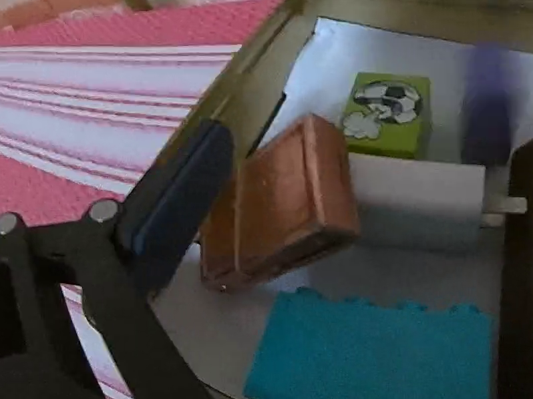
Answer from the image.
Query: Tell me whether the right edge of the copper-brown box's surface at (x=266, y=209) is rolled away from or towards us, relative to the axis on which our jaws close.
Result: towards us
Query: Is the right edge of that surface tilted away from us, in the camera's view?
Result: no
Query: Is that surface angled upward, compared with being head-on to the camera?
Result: yes
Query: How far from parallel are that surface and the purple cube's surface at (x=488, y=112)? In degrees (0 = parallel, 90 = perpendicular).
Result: 33°
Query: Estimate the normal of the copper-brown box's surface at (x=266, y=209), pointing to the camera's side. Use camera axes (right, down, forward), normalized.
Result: (-0.79, -0.24, -0.57)
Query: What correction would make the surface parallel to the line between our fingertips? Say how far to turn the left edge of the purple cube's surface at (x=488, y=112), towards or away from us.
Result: turn it 5° towards us
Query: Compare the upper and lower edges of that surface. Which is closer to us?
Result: the lower edge
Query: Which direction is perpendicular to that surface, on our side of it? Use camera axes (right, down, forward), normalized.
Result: (-0.33, -0.38, -0.87)
